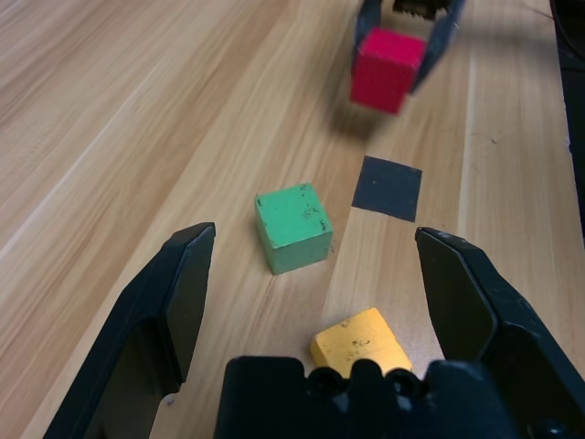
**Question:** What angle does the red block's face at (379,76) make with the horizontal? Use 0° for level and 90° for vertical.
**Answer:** 88°.

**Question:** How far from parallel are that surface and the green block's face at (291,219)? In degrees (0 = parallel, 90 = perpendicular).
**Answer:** 86°.

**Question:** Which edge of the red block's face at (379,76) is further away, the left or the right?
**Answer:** The left edge.

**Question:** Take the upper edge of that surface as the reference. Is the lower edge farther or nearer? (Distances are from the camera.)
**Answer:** Farther.

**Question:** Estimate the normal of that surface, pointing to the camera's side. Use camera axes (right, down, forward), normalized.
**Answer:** x=-0.50, y=0.70, z=-0.51

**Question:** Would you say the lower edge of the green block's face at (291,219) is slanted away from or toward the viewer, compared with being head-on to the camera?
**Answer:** Toward the viewer.

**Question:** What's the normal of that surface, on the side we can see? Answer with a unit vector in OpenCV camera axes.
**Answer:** x=0.01, y=-0.52, z=-0.86

